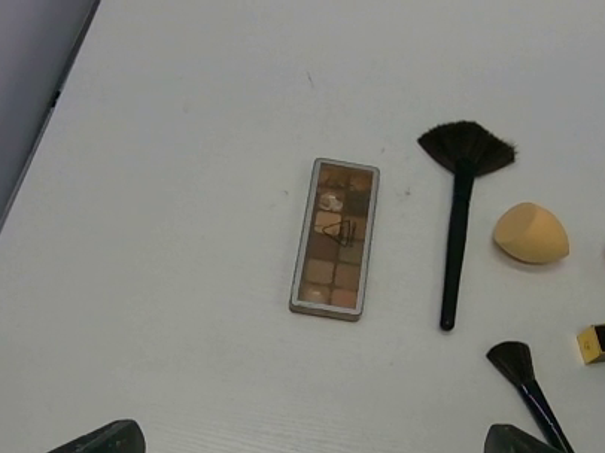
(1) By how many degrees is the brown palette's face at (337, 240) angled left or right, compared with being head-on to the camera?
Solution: right by 5°
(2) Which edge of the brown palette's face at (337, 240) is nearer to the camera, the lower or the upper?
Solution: lower
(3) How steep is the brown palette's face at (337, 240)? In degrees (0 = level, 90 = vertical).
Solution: 0°
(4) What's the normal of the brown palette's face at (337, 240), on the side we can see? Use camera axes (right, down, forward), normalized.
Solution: [0.02, -0.55, -0.83]
